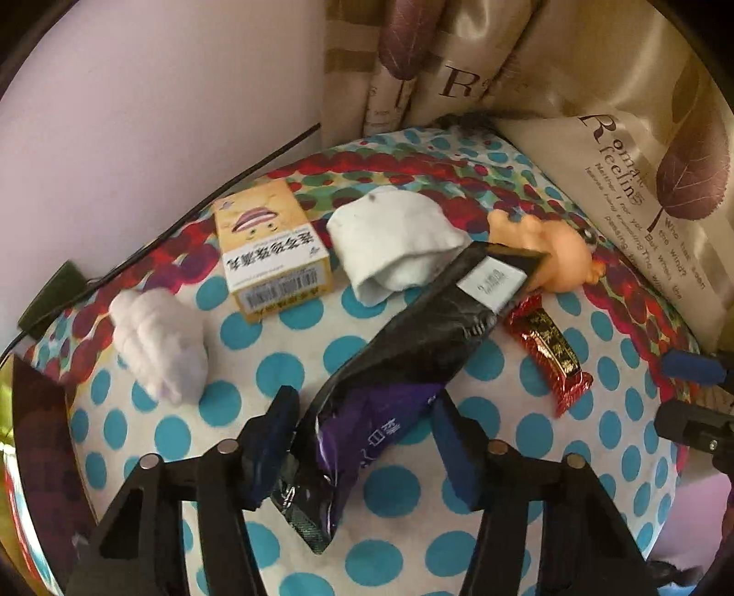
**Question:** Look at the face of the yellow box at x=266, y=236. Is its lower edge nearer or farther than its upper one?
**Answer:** nearer

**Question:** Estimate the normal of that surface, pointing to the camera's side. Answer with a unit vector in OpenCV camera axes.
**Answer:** [0.04, -0.57, -0.82]

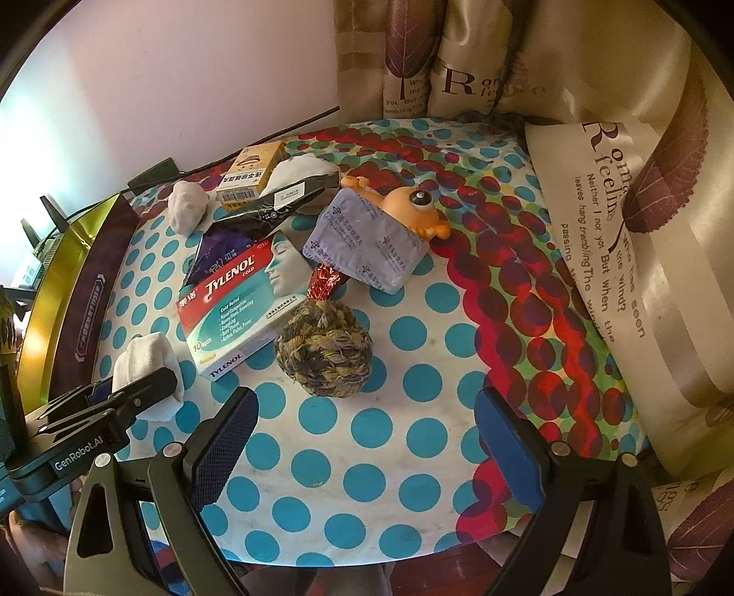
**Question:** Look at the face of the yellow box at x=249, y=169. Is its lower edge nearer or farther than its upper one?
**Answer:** nearer

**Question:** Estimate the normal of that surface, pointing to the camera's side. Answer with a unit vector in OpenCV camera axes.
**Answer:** [-0.05, -0.49, -0.87]

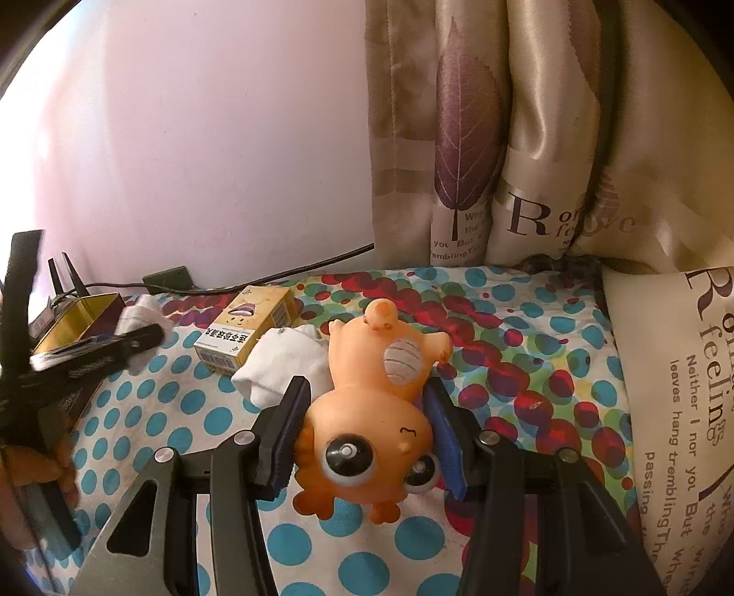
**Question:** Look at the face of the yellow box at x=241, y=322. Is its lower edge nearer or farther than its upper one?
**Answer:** nearer

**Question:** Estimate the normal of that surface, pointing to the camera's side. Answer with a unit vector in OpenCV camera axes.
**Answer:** [-0.09, -0.81, -0.58]

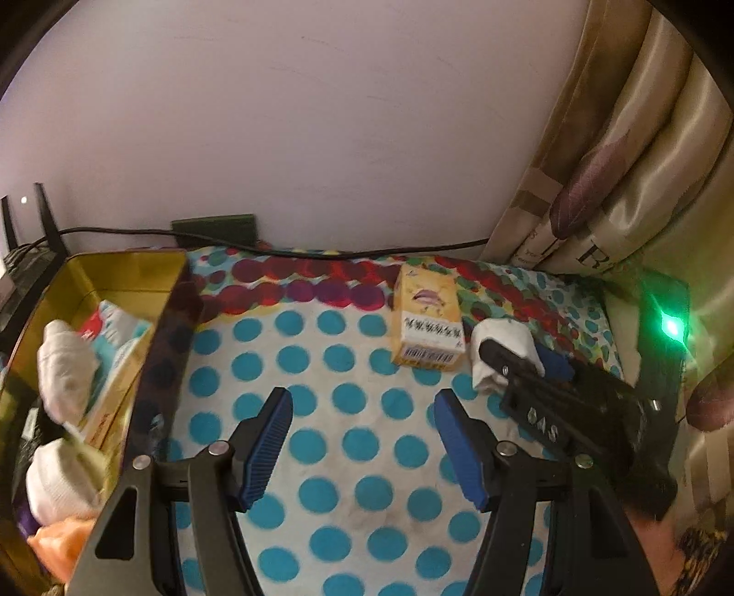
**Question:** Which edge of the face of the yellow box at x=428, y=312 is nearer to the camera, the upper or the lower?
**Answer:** lower

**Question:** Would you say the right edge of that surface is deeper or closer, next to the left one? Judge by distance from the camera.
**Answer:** deeper

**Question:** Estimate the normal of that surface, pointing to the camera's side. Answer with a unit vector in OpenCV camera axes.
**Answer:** [0.19, -0.68, -0.71]

